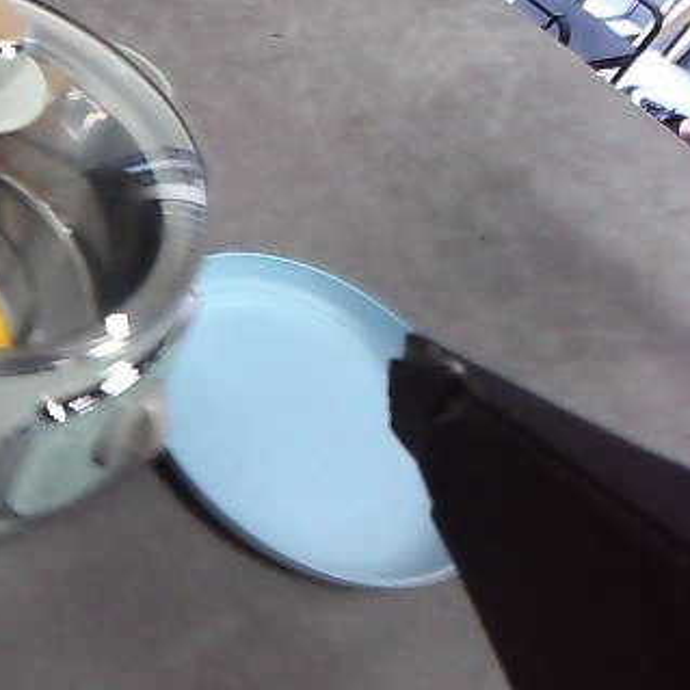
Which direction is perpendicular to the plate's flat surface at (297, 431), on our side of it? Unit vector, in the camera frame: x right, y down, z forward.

[0.45, -0.62, -0.65]

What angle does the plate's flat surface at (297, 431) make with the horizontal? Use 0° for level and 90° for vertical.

1°

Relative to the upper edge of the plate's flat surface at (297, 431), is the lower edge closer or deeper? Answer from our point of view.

Closer

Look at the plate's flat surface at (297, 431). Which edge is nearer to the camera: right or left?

The left edge

